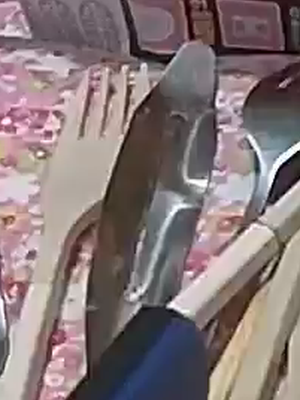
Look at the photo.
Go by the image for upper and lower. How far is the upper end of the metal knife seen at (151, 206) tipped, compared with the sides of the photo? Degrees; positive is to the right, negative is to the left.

18

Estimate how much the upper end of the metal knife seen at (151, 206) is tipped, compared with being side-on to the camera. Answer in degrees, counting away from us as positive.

43

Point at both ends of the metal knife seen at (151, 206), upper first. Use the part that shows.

(206, 45) and (103, 369)

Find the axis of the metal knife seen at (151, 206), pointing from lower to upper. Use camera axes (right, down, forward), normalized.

[0.25, -0.70, 0.67]

